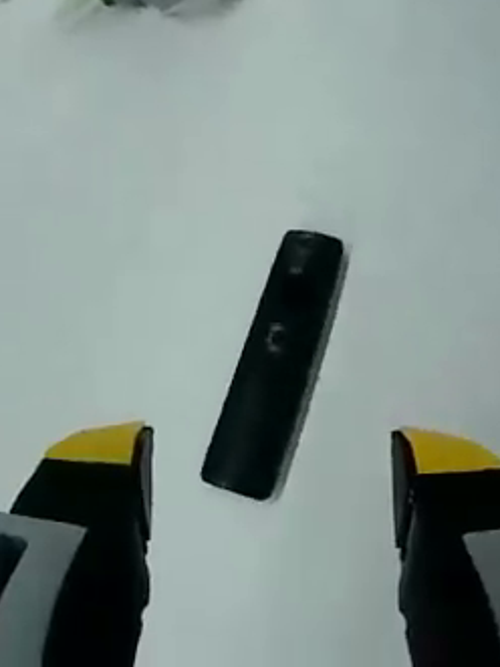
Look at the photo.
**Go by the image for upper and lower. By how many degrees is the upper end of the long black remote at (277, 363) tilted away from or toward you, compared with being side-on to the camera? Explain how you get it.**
Ends: upper (321, 233); lower (231, 491)
Axis, lower to upper (right, down, forward): [0.34, -0.91, 0.23]
Result: Away from me by 12°

